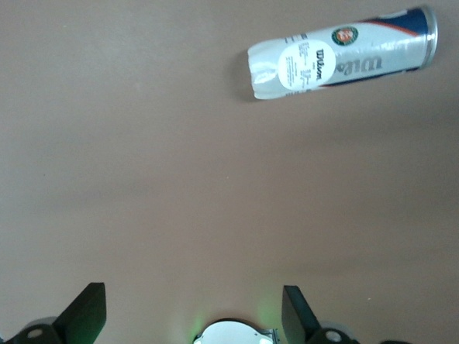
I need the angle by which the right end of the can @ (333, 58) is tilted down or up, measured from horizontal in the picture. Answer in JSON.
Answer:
{"direction": "up", "degrees": 12}
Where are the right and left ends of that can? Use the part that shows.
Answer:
(437, 35) and (250, 76)
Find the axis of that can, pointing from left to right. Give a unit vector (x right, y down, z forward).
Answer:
(0.98, -0.15, -0.14)
